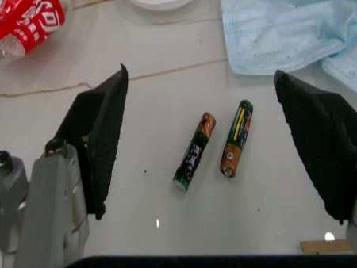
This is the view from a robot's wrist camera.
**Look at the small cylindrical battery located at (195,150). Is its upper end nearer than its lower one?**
nope

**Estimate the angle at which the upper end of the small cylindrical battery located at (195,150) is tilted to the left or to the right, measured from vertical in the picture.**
right by 24°

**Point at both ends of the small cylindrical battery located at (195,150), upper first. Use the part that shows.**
(211,114) and (179,187)

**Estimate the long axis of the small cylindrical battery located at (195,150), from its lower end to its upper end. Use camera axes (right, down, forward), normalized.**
(0.50, -0.75, 0.43)

